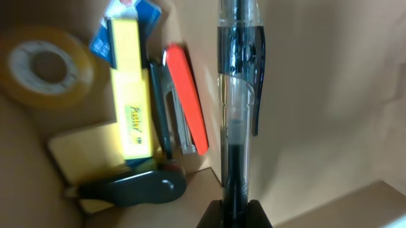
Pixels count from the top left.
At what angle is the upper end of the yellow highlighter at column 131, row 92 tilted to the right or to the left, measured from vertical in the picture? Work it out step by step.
Ends: upper column 122, row 19; lower column 139, row 159
Result: To the left by 7 degrees.
